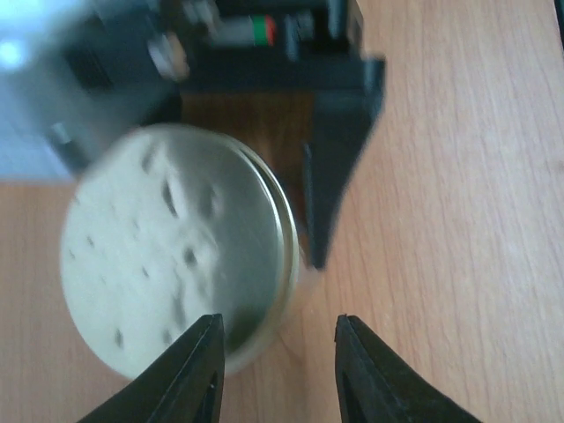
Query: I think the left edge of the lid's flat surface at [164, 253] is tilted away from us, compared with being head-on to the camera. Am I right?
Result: Yes.
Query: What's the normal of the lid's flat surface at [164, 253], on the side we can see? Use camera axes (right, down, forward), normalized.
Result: (-0.24, -0.17, -0.96)
